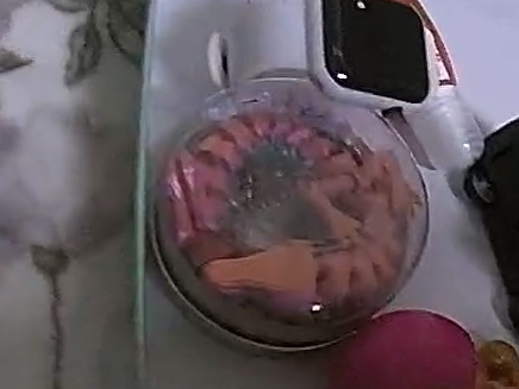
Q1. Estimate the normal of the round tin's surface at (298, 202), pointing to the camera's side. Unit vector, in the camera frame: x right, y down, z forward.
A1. (0.20, -0.52, -0.83)

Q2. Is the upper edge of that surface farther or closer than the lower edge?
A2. farther

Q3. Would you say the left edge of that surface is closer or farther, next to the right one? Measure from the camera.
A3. closer

